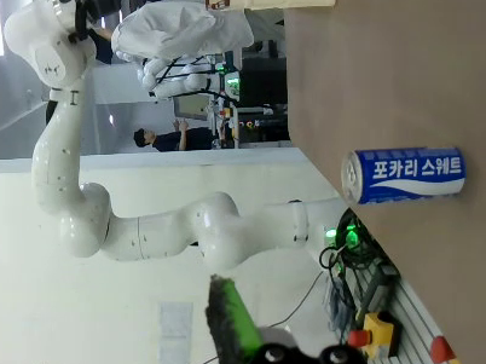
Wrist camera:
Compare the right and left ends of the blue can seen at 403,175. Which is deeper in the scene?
Right.
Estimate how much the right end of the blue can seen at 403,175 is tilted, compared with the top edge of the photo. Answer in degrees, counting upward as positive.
5
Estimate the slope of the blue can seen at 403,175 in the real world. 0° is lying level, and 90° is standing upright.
88°.
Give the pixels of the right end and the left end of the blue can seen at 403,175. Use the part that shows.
464,169 and 342,180
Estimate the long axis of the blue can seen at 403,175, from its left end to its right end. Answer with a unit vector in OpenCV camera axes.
(0.99, -0.07, 0.11)
